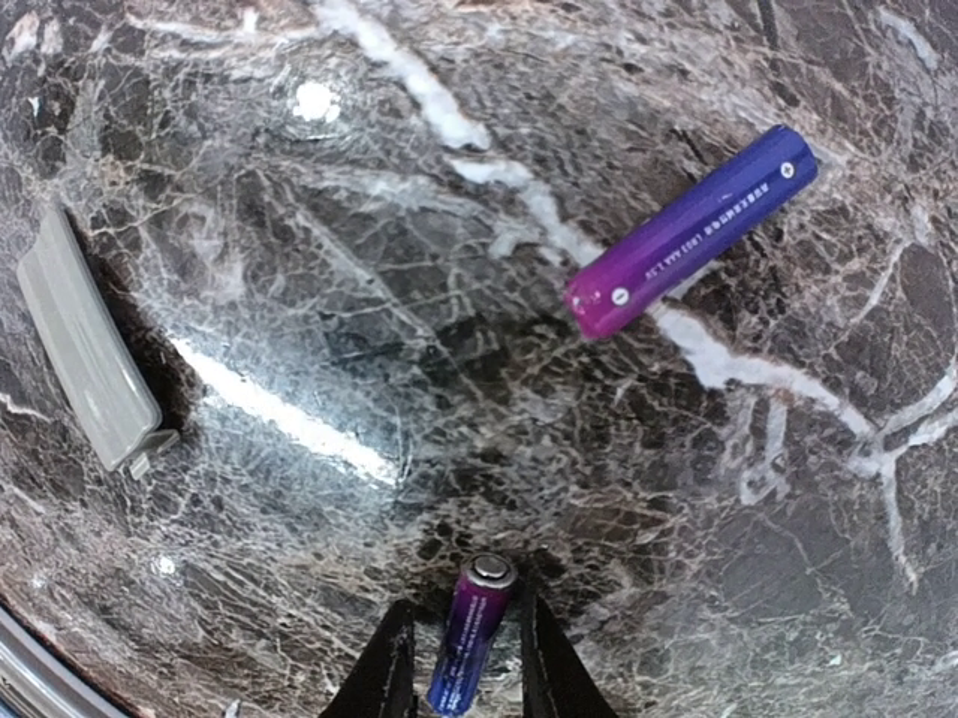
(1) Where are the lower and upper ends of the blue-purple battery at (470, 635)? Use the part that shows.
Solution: (443, 716) and (496, 555)
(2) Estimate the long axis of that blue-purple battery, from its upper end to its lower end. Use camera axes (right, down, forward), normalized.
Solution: (-0.22, 0.95, 0.21)
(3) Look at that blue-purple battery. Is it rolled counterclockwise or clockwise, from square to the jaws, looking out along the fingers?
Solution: Clockwise
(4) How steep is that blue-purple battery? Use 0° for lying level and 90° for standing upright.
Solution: 4 deg
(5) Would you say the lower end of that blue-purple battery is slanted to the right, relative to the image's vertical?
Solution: No
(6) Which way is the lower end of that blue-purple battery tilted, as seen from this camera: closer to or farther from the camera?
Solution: Farther from the camera
